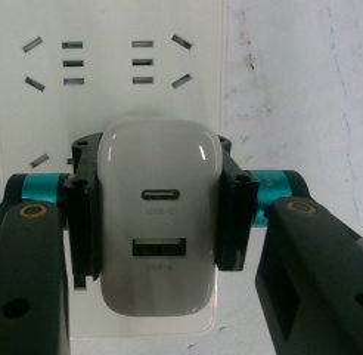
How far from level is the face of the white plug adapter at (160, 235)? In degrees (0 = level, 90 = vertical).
2 degrees.

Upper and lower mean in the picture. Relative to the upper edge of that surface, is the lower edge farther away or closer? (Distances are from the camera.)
Farther away.

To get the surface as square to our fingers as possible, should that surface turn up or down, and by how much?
Turn it down by 6 degrees.

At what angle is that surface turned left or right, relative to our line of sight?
Right by 7 degrees.

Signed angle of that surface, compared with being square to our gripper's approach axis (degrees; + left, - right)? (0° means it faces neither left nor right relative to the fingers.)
1

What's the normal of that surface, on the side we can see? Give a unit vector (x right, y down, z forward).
(0.17, 0.21, -0.96)

